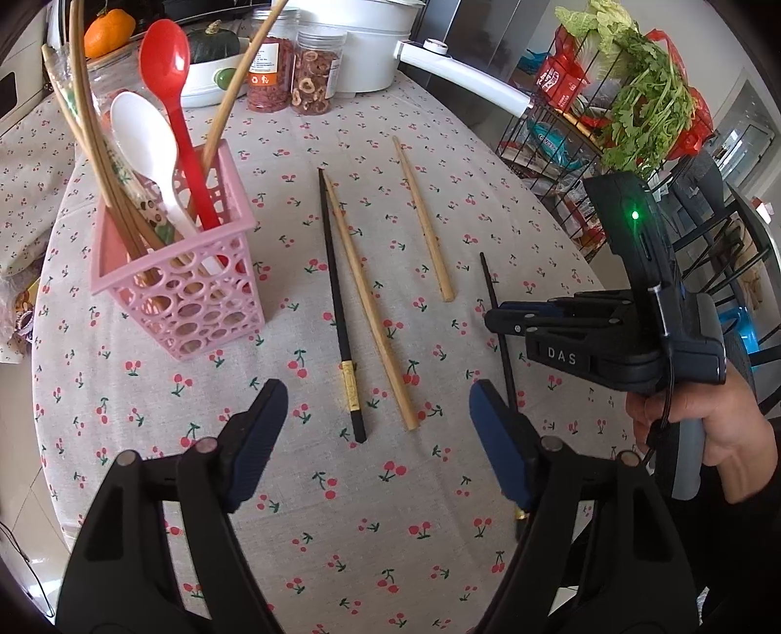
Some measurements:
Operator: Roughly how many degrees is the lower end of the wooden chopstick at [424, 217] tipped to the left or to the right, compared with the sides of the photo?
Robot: Right by 18°
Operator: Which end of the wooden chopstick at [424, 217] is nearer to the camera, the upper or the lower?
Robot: Lower
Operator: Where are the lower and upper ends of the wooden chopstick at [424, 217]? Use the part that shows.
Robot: [449, 302] and [394, 135]
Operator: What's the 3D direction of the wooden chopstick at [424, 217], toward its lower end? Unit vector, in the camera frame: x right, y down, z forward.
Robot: [0.16, 0.90, -0.41]
